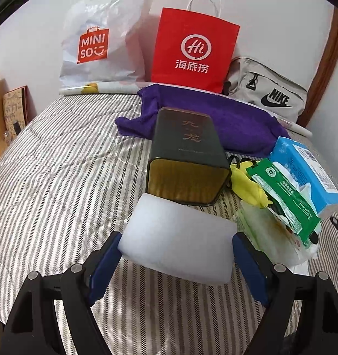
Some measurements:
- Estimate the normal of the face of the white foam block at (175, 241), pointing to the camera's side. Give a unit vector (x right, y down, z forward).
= (0.10, -0.63, -0.77)
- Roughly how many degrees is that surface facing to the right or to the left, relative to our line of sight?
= 8 degrees to the right
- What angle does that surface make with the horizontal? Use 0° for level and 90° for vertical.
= 5 degrees
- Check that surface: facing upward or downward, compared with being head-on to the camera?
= Upward
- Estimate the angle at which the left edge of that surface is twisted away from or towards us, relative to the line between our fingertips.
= 8 degrees towards us
